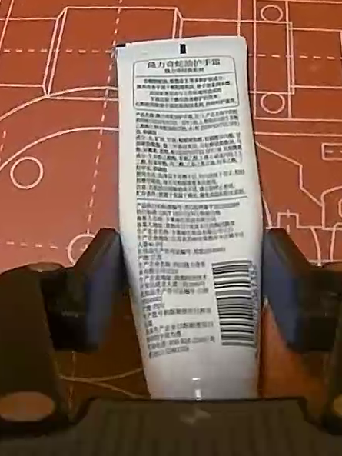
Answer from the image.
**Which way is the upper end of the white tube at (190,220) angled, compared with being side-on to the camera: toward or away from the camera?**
away from the camera

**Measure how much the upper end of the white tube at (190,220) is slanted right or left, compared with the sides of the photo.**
left by 4 degrees

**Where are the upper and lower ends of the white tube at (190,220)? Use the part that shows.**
(177,38) and (204,401)

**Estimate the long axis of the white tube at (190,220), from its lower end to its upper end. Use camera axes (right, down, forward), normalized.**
[-0.05, -0.95, 0.31]

